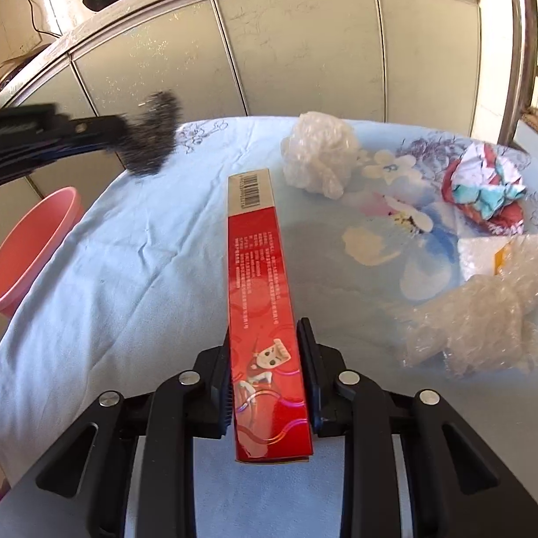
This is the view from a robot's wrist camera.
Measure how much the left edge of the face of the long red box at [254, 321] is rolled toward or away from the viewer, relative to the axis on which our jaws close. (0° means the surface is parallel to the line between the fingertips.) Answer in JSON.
{"direction": "away", "degrees": 11}
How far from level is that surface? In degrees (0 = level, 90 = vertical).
3°
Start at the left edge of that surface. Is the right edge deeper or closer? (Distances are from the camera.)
closer
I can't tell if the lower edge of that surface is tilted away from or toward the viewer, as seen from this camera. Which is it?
toward
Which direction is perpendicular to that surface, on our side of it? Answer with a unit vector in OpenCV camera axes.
[-0.18, -0.54, -0.82]
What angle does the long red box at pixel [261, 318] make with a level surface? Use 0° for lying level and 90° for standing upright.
3°
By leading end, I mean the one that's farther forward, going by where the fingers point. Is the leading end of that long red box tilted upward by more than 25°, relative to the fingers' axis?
yes
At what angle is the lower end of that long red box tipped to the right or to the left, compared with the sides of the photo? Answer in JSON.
{"direction": "right", "degrees": 5}
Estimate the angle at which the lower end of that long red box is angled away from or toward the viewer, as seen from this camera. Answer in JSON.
{"direction": "toward", "degrees": 33}
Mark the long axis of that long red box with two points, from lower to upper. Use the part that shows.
[275, 463] and [249, 170]
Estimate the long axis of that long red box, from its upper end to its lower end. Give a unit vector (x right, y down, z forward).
[0.09, 0.82, -0.56]
